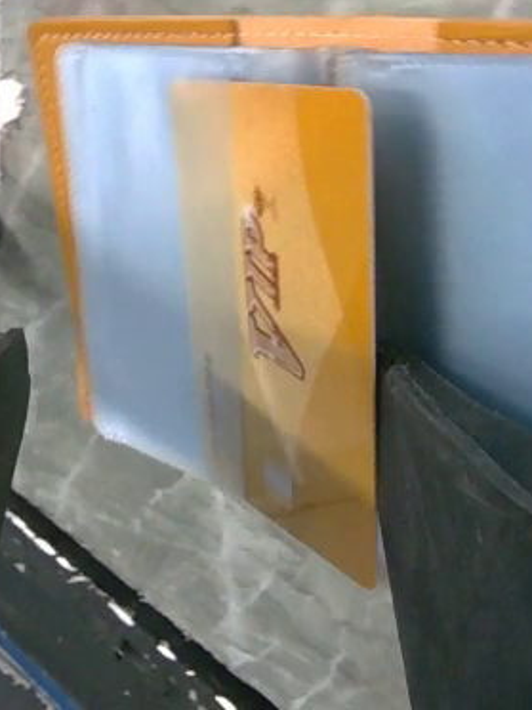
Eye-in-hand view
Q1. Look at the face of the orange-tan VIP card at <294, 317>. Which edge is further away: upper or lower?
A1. the lower edge

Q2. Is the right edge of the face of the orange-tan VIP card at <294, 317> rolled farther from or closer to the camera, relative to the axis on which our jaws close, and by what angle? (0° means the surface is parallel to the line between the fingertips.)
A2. closer to the camera by 49°

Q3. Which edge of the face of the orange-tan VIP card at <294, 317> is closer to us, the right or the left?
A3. the right edge

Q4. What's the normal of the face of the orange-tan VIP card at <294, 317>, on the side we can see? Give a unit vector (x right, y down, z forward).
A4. (-0.73, 0.32, -0.61)

